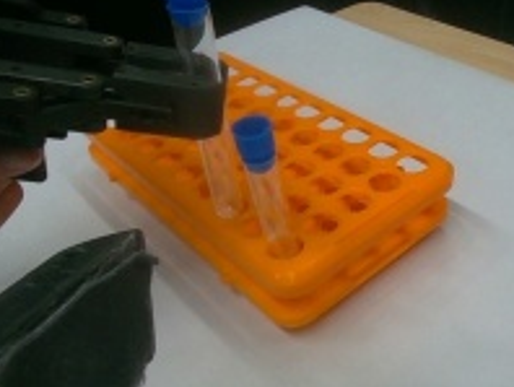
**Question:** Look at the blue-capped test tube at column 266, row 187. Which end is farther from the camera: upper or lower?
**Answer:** lower

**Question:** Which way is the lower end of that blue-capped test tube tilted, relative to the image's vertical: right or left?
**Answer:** right

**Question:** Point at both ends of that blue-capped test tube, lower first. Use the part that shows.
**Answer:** column 285, row 257 and column 247, row 115

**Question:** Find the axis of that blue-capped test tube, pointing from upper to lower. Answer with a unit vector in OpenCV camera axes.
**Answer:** x=0.20, y=0.72, z=0.67

